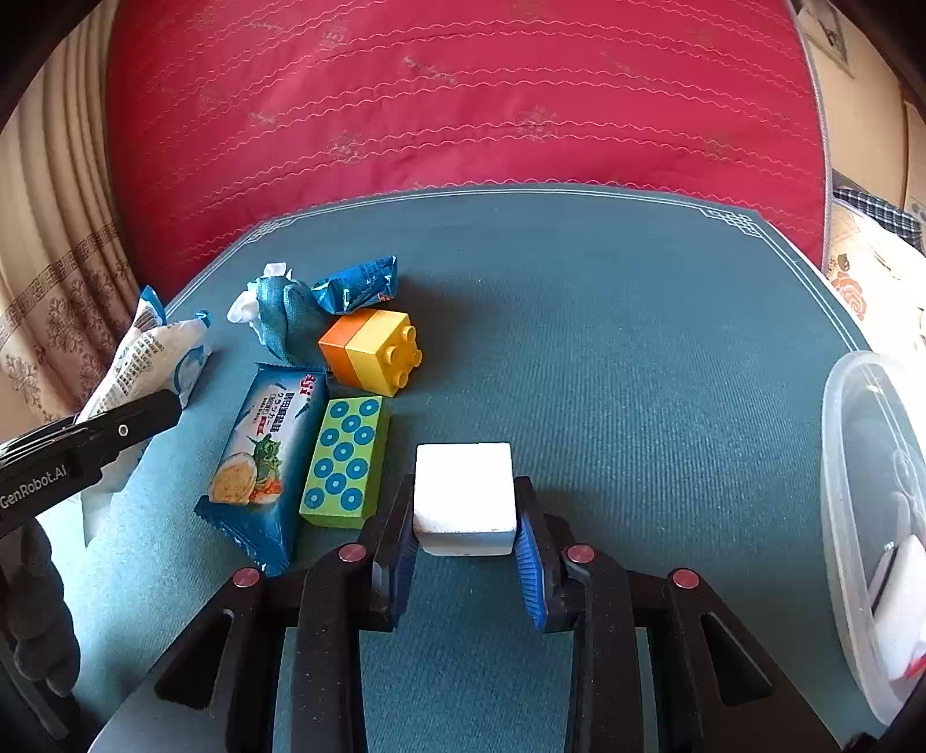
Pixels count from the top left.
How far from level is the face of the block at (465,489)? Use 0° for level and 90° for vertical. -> 2 degrees
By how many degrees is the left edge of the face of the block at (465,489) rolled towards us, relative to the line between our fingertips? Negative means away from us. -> -6
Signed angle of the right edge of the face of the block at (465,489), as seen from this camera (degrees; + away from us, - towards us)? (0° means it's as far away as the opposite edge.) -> -6
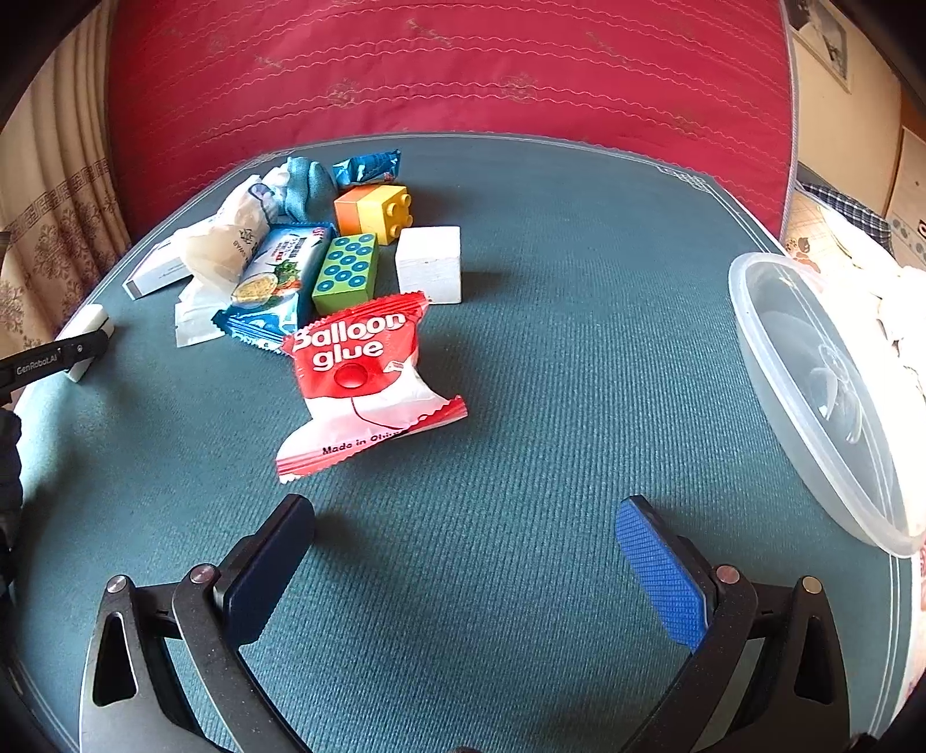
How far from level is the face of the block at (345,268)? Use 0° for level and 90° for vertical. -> 0 degrees
